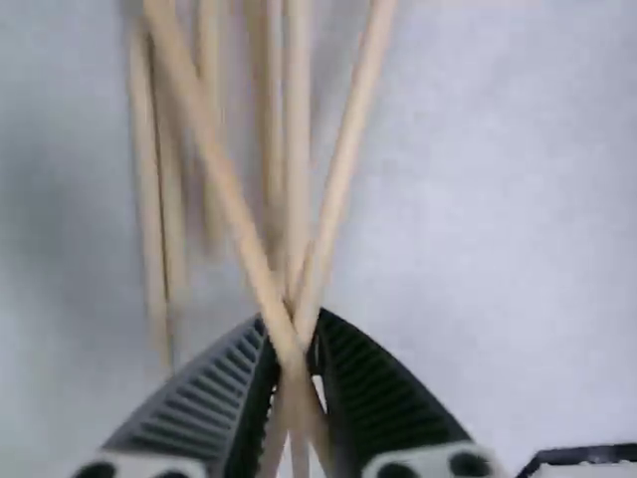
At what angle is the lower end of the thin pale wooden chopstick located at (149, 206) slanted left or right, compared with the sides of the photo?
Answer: 4 deg right
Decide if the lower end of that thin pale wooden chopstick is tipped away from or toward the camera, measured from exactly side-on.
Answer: away from the camera
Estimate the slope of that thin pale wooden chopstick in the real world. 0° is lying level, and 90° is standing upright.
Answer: 0 deg
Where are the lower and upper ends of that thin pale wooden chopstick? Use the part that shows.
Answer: (162, 375) and (135, 24)
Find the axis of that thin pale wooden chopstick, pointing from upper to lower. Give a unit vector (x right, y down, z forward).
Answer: x=-0.08, y=0.91, z=0.41
